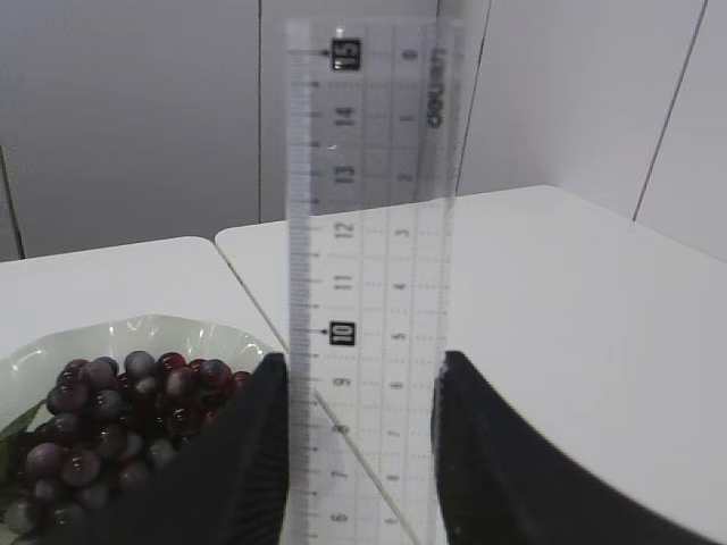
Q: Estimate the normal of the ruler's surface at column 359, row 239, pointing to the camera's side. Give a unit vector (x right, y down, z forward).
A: x=-0.04, y=0.22, z=-0.97
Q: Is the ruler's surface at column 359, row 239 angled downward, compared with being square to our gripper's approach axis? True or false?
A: False.
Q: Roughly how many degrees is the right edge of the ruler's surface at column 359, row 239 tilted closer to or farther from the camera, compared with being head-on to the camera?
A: Closer by 3 degrees.
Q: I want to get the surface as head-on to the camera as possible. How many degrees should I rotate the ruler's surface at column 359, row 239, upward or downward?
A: Turn it up by 9 degrees.
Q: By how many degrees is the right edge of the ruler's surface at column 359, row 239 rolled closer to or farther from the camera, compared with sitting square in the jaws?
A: Closer by 4 degrees.
